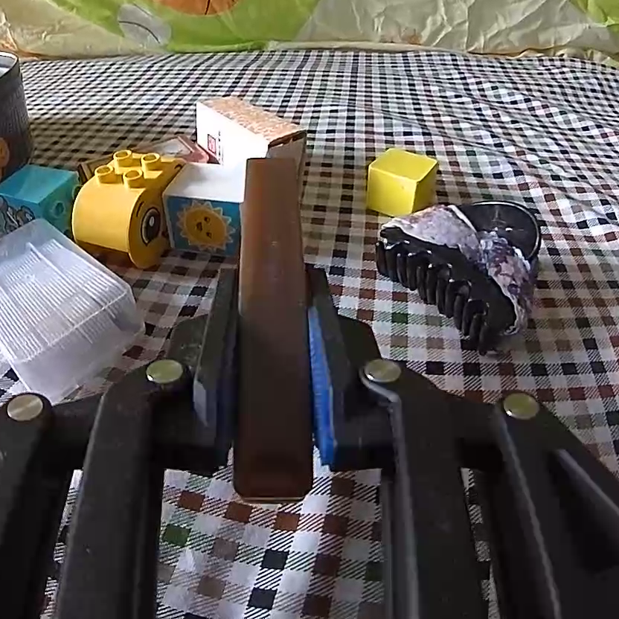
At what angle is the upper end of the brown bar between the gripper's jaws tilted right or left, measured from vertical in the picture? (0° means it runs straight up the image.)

1 degree left

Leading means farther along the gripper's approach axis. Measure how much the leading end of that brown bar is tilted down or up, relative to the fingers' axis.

27 degrees up

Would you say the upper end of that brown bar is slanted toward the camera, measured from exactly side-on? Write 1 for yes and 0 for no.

0

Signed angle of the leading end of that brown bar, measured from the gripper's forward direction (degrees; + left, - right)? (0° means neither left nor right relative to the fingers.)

1

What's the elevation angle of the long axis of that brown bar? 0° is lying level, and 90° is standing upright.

14 degrees

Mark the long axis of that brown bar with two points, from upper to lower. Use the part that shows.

x=270, y=158 and x=277, y=501

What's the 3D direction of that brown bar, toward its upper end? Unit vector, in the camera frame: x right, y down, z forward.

[-0.07, -0.87, 0.50]

